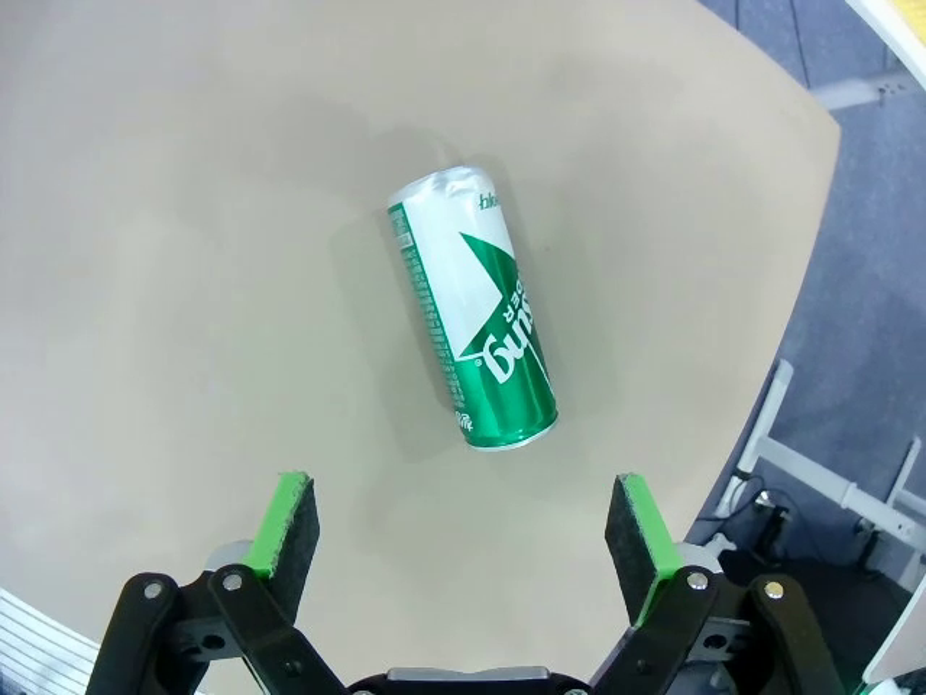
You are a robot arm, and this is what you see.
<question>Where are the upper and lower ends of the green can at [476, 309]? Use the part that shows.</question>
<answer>[438, 171] and [513, 448]</answer>
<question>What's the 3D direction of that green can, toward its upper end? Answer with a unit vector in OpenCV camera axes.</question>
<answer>x=-0.27, y=-0.95, z=-0.18</answer>
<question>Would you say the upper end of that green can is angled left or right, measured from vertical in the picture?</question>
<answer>Left</answer>
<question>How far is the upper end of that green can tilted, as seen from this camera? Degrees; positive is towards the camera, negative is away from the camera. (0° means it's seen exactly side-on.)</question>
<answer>7</answer>
